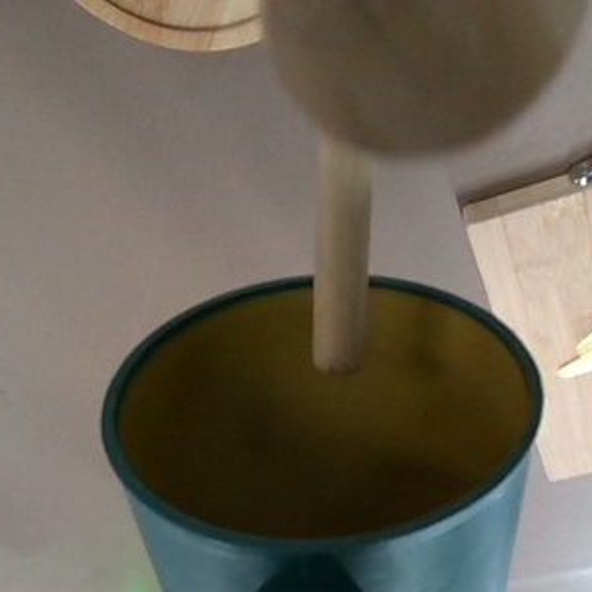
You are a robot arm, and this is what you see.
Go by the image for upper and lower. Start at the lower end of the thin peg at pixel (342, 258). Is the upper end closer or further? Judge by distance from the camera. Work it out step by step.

Ends: upper (350, 137); lower (335, 370)
Axis, lower to upper (right, down, forward): x=0.04, y=-0.93, z=-0.38
Result: Closer.

